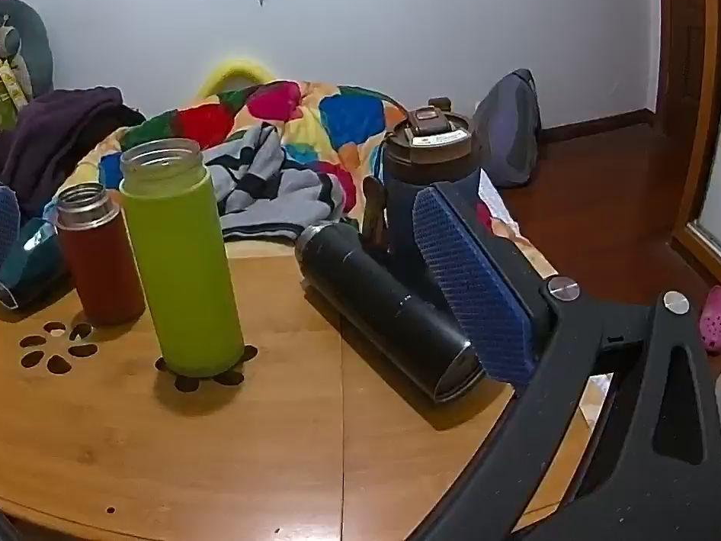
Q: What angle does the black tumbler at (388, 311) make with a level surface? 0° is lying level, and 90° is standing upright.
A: 1 degree
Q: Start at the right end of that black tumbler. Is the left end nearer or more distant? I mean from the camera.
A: more distant
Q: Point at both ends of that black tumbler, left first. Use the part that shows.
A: (304, 230) and (471, 388)
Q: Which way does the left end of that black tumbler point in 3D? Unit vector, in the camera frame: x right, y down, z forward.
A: (-0.53, -0.49, 0.69)
